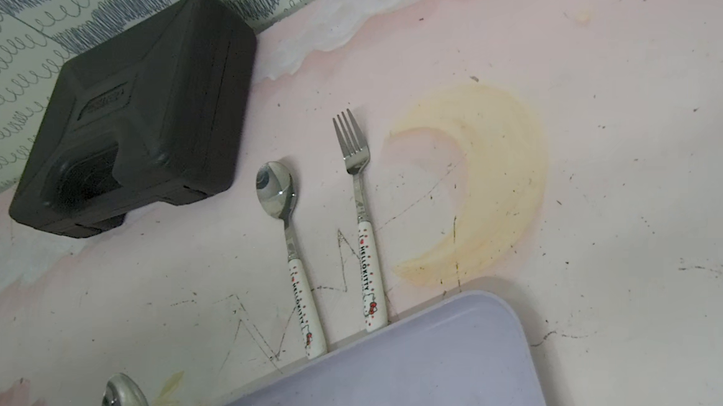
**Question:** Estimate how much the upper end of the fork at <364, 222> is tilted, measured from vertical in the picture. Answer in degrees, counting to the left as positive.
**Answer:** 8

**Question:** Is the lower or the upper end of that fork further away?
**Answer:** The upper end.

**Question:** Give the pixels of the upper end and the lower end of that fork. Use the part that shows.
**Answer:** <348, 109> and <378, 330>

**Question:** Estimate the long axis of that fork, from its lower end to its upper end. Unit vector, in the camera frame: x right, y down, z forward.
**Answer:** x=-0.10, y=-0.79, z=0.61

